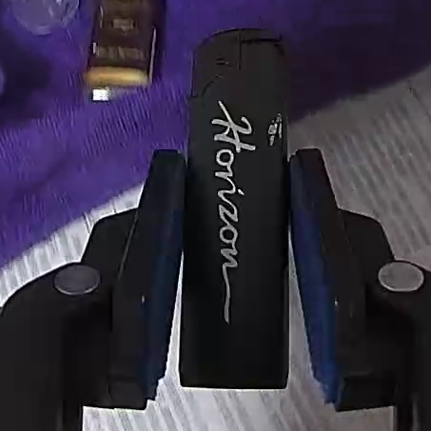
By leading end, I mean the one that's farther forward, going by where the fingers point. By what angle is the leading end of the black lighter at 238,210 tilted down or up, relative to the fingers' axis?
Up by 44 deg.

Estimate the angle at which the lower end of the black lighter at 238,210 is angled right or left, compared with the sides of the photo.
Left by 1 deg.

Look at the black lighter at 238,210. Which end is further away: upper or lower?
The upper end.

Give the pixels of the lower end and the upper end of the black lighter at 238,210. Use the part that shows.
233,388 and 242,29

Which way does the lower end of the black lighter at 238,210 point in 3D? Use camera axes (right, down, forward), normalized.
x=-0.04, y=0.98, z=-0.19

